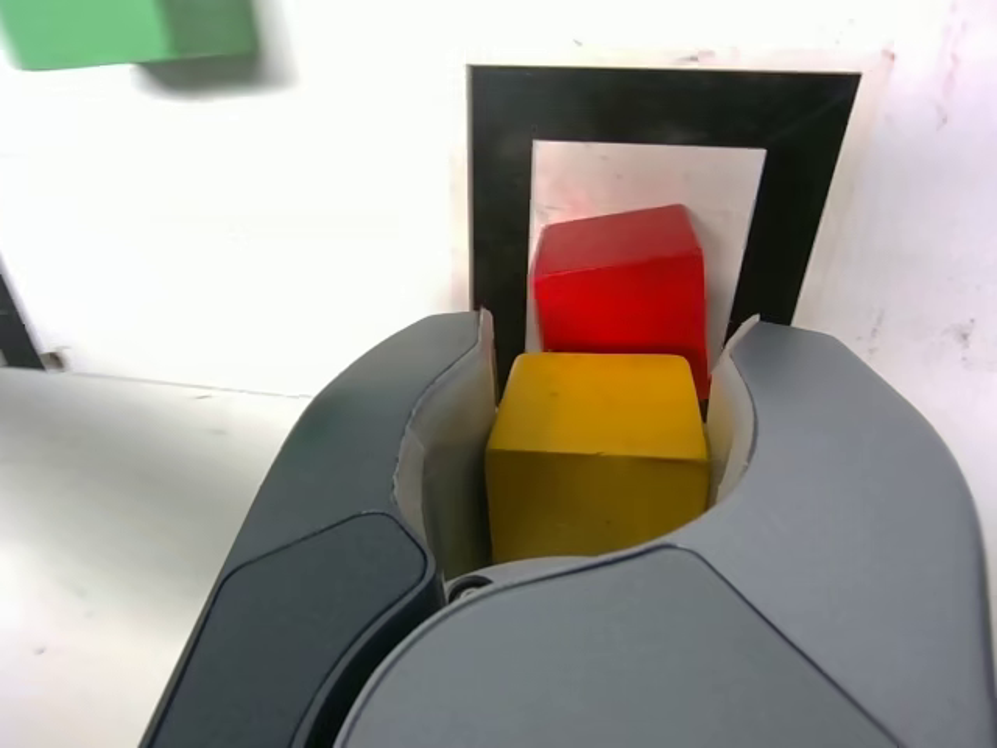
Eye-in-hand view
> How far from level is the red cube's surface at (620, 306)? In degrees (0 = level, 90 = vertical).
5°.
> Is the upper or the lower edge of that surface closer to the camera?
Upper.
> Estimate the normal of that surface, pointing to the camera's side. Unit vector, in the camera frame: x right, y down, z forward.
x=-0.13, y=0.44, z=-0.89
